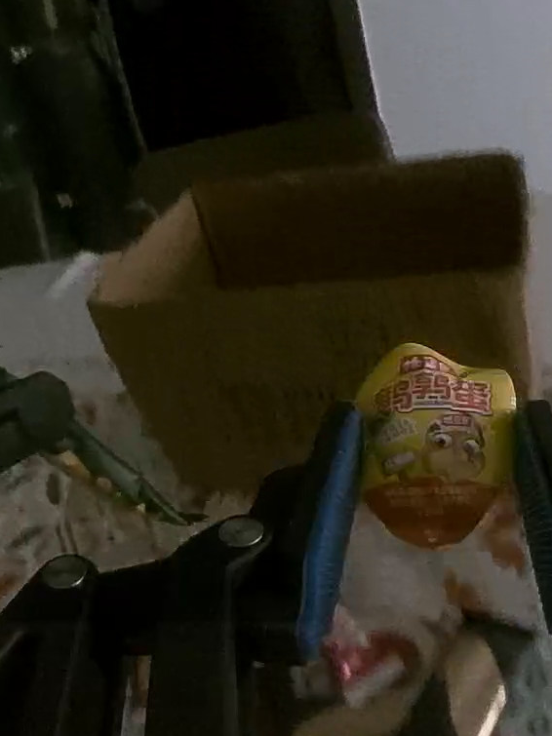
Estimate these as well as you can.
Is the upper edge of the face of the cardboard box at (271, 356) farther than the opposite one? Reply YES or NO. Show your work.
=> Normal (right, down, forward): x=-0.31, y=0.66, z=-0.68
Result: NO
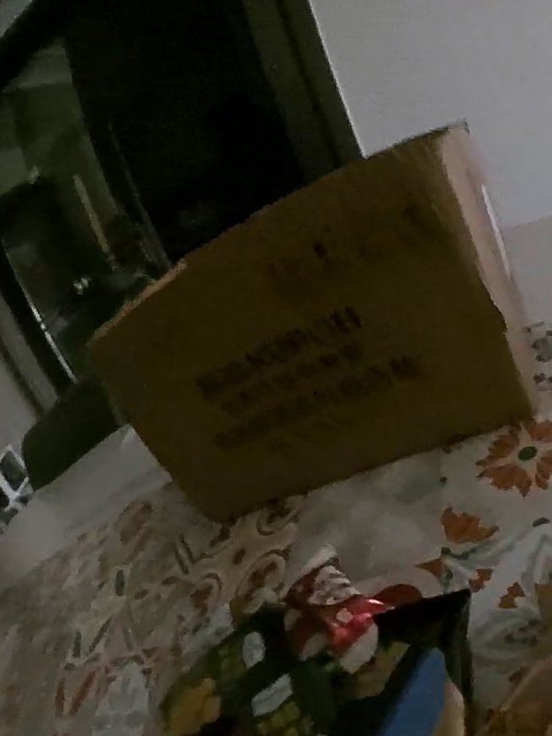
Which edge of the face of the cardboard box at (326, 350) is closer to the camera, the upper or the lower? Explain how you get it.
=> Normal (right, down, forward): x=-0.31, y=0.52, z=-0.80
Result: upper
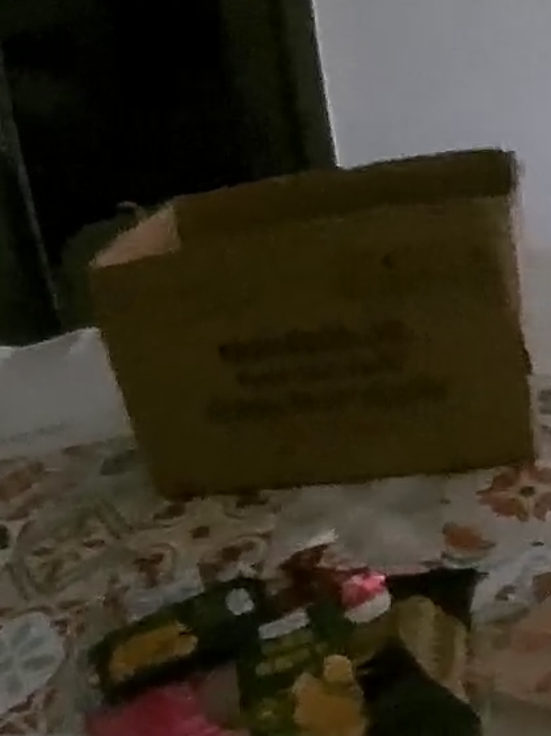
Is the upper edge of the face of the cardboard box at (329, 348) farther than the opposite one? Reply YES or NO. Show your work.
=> Normal (right, down, forward): x=-0.24, y=0.45, z=-0.86
Result: NO
